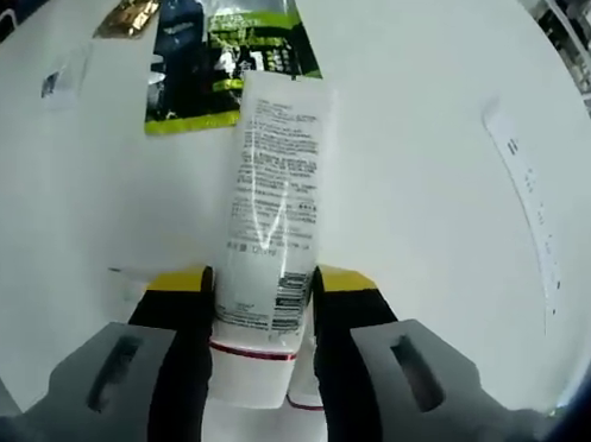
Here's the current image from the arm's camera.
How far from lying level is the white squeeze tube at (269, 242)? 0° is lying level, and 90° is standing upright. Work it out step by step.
Ends: upper (288, 73); lower (245, 406)
Axis, lower to upper (right, down, forward): (0.09, -0.98, 0.20)
Up: (0.13, -0.07, -0.99)
Result: 7 deg
